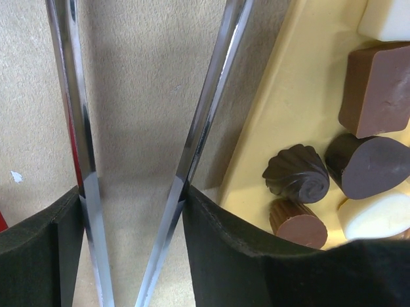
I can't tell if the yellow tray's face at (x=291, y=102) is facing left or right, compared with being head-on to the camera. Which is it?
right
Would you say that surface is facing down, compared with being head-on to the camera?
yes
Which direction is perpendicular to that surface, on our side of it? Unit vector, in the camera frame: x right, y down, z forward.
x=0.23, y=0.46, z=-0.86
